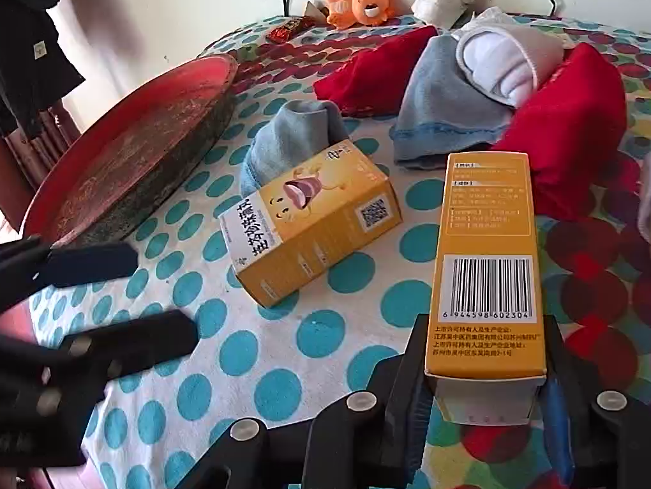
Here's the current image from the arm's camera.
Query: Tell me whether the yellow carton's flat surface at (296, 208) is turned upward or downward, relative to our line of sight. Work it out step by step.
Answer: Normal (right, down, forward): x=-0.36, y=-0.63, z=-0.69
Result: Up
